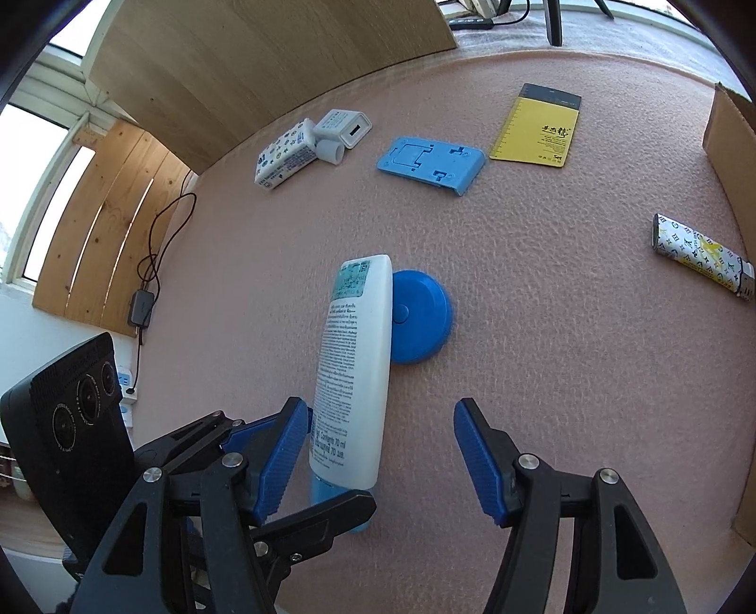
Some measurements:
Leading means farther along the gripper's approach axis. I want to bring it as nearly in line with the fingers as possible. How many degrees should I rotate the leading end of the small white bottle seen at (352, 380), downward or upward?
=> turn it 69 degrees down
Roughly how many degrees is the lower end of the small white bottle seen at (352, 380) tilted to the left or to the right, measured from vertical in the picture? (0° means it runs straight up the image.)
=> 6 degrees left
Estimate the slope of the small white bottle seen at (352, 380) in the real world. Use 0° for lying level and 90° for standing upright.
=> 4 degrees
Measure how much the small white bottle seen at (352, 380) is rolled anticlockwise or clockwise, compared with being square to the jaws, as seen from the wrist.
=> 6 degrees clockwise
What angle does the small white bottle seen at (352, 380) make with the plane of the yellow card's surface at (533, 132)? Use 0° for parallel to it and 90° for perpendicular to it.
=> 4 degrees
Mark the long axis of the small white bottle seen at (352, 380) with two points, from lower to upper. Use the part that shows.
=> (341, 507) and (366, 252)
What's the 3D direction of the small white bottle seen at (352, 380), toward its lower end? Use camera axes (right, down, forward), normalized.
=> [-0.10, 0.98, -0.18]
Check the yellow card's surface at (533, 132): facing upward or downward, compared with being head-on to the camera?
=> up
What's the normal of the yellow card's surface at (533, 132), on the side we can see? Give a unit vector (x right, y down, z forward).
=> [-0.50, -0.28, -0.82]
